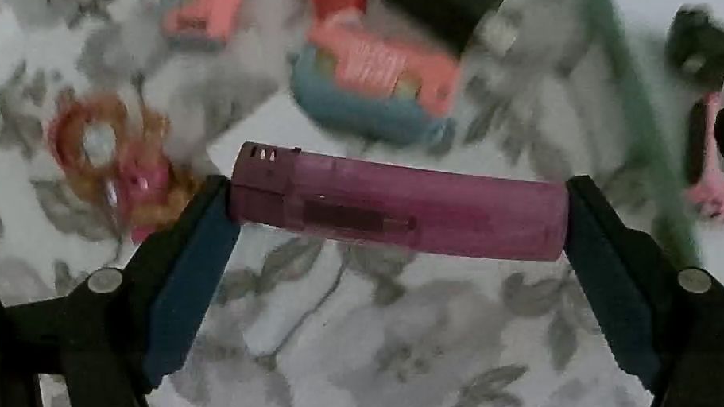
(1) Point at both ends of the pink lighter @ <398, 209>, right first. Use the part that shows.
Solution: <567, 227> and <231, 177>
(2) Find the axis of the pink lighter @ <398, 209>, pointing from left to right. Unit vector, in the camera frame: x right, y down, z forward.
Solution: [0.99, 0.16, -0.05]
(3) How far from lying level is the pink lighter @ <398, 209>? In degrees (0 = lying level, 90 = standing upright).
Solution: 0°
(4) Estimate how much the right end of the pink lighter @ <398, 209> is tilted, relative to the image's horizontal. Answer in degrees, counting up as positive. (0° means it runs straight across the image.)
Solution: -8
